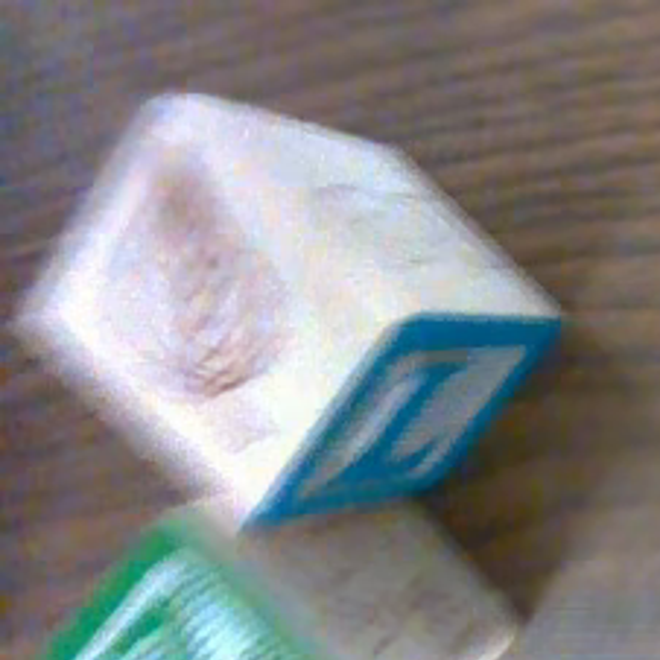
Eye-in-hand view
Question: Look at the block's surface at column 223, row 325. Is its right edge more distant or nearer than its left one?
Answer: nearer

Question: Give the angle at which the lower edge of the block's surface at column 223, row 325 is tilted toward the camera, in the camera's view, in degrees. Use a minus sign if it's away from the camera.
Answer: -5

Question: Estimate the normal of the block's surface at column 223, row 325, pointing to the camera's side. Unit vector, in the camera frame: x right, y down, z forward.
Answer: [-0.62, 0.06, -0.78]

